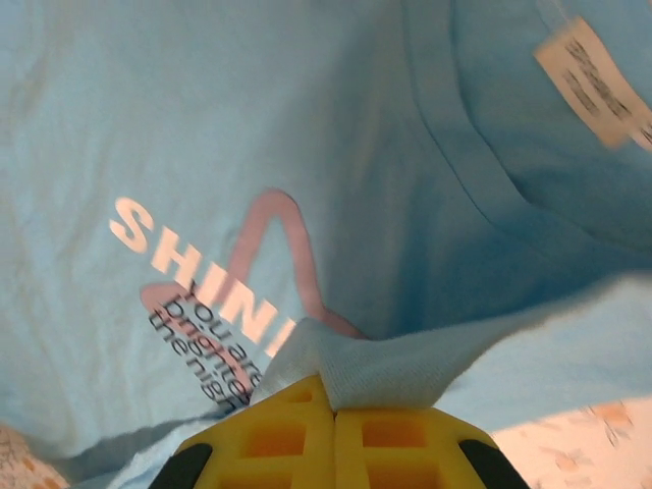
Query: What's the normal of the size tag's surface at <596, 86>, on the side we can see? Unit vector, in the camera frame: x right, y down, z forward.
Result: [-0.35, 0.41, -0.84]
